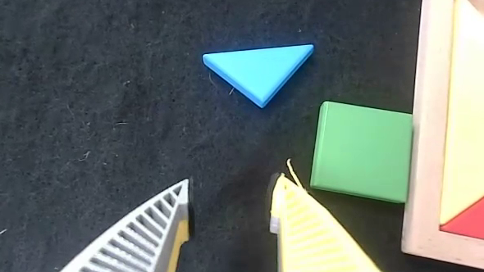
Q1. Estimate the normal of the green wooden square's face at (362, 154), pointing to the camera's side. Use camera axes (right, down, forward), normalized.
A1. x=-0.01, y=-0.19, z=-0.98

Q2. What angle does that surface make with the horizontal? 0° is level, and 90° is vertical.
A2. 2 degrees.

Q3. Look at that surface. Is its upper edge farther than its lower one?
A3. Yes.

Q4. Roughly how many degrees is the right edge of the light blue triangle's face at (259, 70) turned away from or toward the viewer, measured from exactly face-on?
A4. 1 degree toward.

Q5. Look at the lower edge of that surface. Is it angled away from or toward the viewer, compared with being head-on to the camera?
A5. Toward.

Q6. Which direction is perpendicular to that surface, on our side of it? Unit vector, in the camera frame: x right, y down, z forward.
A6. x=-0.05, y=-0.27, z=-0.96

